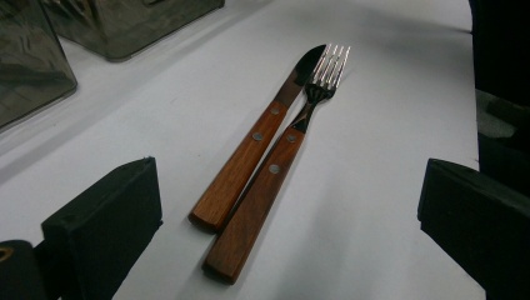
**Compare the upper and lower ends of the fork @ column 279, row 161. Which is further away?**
Upper.

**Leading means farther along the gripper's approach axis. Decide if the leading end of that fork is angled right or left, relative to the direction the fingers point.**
Right.

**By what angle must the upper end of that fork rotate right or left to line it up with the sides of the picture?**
Turn it left by 30 degrees.

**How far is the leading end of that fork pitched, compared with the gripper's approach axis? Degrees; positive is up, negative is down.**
25

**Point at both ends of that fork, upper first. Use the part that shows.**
column 345, row 45 and column 214, row 277

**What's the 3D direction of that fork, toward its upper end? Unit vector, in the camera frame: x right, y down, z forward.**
x=0.40, y=-0.62, z=0.67

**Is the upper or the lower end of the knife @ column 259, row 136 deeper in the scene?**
Upper.

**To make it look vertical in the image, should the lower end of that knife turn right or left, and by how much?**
Turn it right by 33 degrees.

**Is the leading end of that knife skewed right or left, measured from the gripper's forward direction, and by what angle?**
Right by 25 degrees.

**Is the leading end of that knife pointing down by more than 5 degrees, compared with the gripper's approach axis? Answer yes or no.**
No.

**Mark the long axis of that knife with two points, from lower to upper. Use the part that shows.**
column 199, row 227 and column 320, row 43

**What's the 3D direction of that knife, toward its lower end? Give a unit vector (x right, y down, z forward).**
x=-0.39, y=0.64, z=-0.66

